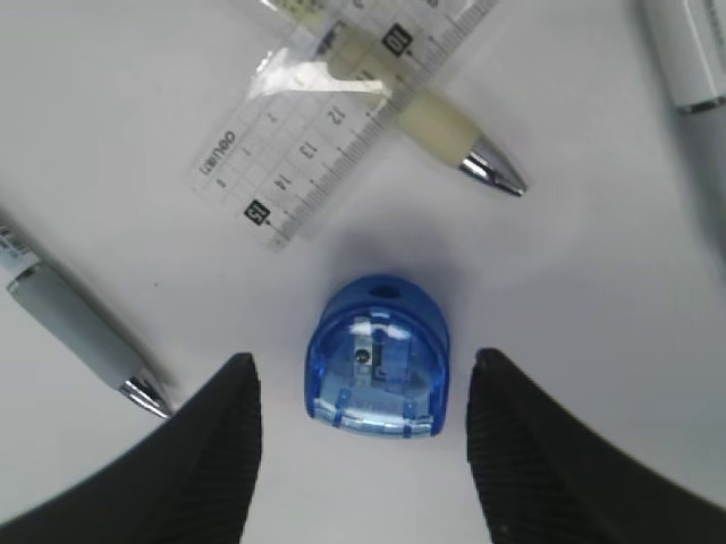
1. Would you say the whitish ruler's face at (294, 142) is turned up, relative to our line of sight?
no
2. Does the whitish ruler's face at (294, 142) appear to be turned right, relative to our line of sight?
no
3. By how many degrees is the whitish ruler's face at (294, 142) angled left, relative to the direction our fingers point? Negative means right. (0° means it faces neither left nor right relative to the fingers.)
9
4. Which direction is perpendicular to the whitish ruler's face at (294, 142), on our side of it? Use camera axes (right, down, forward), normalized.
(-0.13, 0.36, -0.92)
